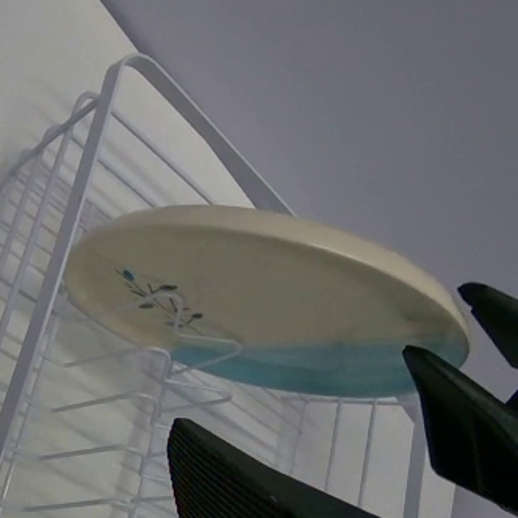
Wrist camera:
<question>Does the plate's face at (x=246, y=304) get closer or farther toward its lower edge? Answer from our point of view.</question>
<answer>Farther</answer>
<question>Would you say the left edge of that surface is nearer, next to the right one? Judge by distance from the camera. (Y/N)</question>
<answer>N</answer>
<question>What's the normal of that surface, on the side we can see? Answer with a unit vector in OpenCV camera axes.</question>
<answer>x=-0.17, y=0.84, z=-0.51</answer>
